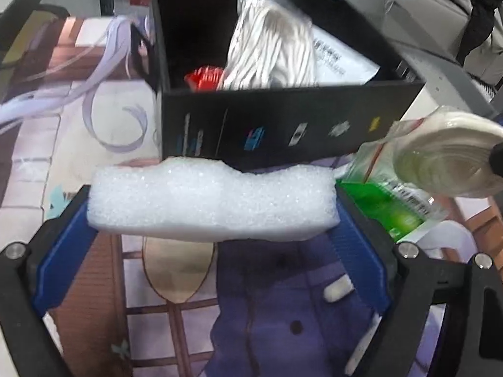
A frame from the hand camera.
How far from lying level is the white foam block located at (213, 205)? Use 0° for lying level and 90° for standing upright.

0 degrees

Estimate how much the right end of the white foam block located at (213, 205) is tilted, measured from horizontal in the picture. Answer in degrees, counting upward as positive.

-3

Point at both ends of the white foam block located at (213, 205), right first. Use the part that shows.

(338, 206) and (89, 192)

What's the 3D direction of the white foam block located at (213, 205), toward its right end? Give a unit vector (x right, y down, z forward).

x=0.97, y=0.05, z=0.23

